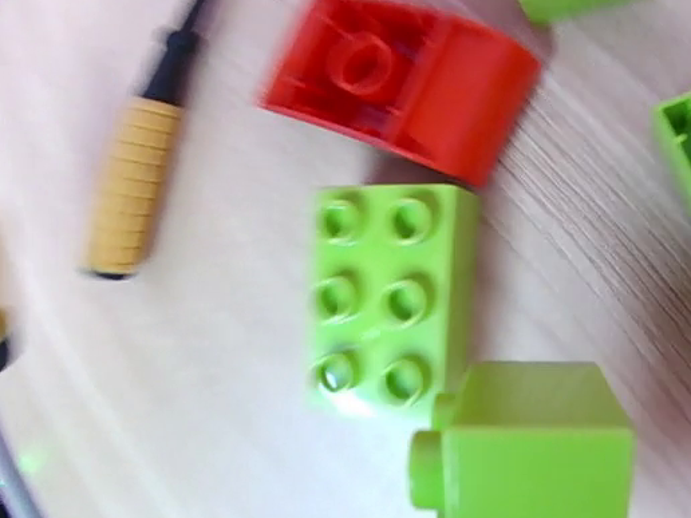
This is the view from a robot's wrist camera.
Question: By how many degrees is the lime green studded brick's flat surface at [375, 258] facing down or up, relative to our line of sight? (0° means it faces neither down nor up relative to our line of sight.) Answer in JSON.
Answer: {"direction": "up", "degrees": 1}

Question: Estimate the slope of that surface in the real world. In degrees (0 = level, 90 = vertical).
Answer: 1 degree.

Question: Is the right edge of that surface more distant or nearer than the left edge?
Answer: Nearer.

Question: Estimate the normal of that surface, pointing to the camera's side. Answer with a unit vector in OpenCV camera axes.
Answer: (-0.47, -0.02, -0.88)

